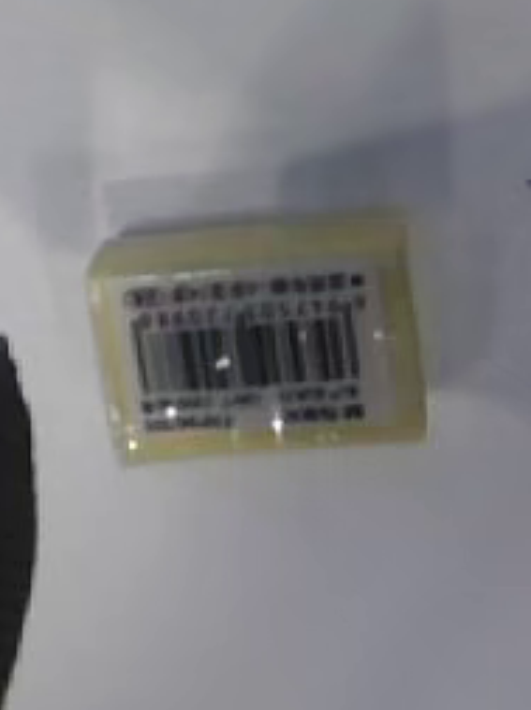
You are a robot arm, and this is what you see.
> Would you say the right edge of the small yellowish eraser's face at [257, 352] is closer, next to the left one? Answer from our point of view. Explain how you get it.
Normal (right, down, forward): x=-0.15, y=0.40, z=-0.90
Result: yes
